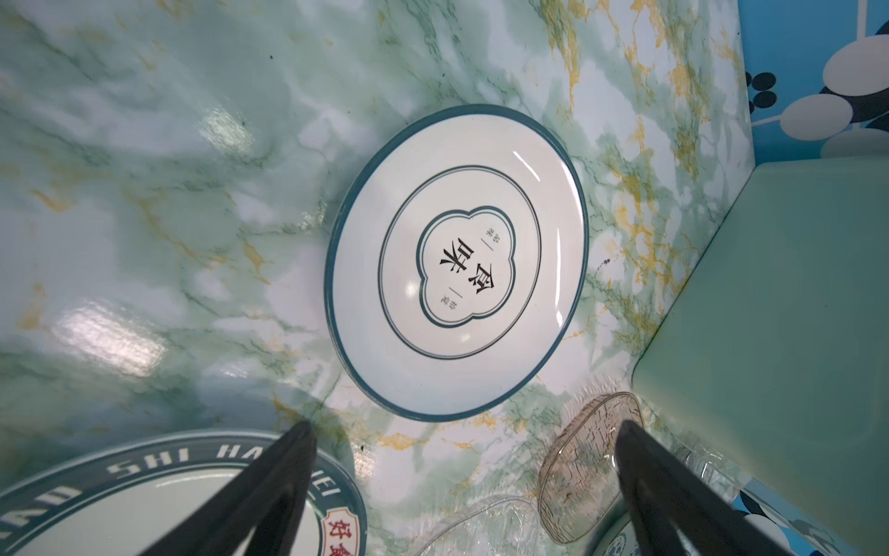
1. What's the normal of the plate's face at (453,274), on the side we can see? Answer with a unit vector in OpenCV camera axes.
[0.44, 0.29, -0.85]
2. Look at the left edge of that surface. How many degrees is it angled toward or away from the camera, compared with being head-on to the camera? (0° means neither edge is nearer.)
29° toward
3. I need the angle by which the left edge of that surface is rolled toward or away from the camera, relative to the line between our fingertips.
29° toward
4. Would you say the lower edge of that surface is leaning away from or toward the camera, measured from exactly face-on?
Away
